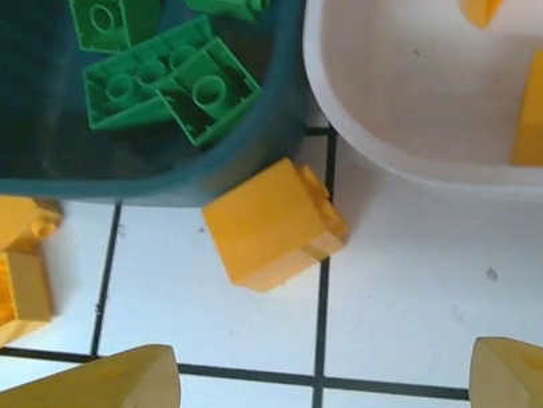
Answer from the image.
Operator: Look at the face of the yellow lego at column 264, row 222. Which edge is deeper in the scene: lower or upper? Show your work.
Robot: Normal (right, down, forward): x=-0.34, y=-0.19, z=-0.92
Result: the upper edge
